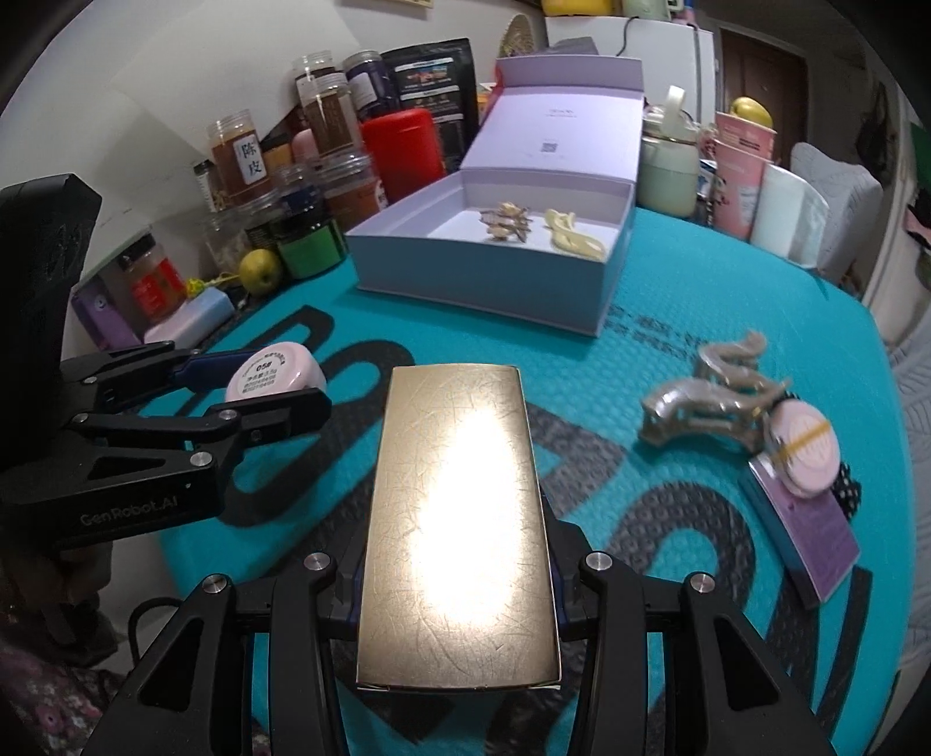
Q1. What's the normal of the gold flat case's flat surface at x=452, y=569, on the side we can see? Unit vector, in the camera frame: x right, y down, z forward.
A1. x=0.01, y=-0.73, z=-0.68

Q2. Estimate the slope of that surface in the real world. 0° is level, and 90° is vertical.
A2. 8 deg

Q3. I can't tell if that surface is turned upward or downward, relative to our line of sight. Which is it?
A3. up

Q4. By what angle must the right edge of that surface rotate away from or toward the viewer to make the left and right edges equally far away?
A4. turn it away from the viewer by 1 deg

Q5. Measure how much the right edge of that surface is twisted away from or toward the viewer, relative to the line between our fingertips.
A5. toward by 1 deg

